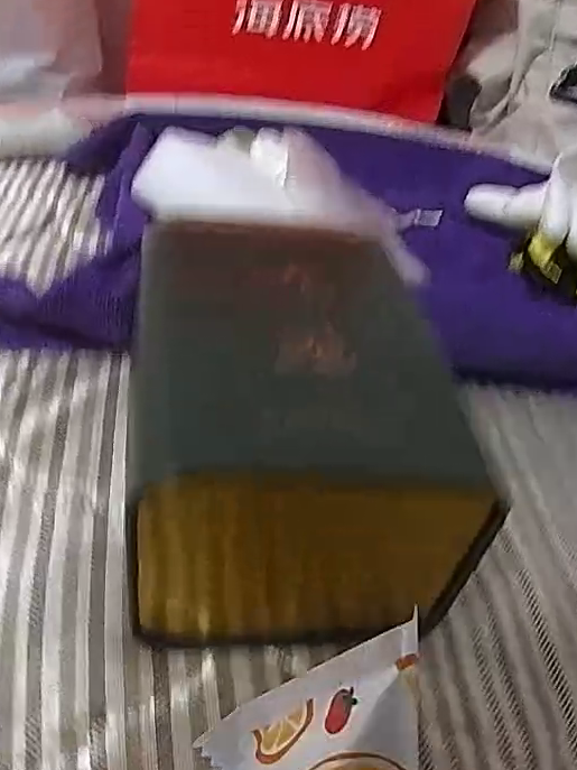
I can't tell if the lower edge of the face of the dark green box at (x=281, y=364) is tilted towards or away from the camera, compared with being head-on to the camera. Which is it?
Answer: Towards the camera.
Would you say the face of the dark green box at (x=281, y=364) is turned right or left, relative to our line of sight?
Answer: Right.
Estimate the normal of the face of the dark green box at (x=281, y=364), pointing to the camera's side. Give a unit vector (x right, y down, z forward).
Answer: (0.16, -0.78, -0.61)
